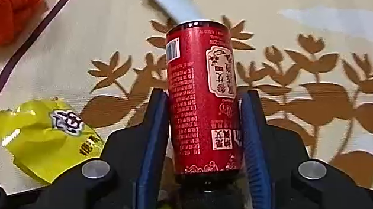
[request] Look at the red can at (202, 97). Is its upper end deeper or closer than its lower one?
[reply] deeper
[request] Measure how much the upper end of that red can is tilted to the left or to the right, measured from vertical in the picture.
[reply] 3 degrees left
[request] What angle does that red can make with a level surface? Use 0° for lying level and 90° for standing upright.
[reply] 21 degrees
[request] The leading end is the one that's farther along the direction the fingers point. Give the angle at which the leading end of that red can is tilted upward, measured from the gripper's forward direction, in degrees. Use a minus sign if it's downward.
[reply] 53
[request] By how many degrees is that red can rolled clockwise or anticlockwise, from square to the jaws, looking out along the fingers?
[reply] 4 degrees anticlockwise
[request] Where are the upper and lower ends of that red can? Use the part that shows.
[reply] (198, 20) and (206, 173)
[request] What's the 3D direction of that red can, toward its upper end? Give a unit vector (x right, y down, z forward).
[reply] x=-0.04, y=-0.99, z=0.13
